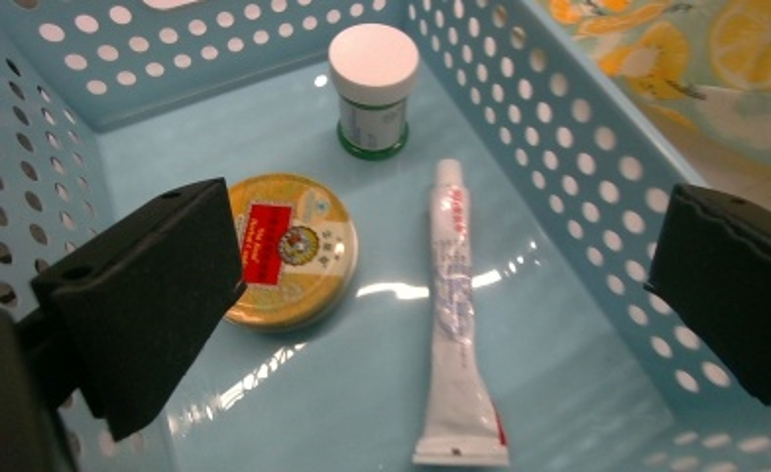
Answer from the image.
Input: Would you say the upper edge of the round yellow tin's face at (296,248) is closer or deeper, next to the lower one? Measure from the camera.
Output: deeper
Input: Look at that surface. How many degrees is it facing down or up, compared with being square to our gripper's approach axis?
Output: 42° up
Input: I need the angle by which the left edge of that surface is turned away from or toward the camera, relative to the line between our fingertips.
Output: 2° toward the camera
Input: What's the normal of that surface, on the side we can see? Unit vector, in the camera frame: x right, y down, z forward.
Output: x=-0.03, y=-0.41, z=-0.91
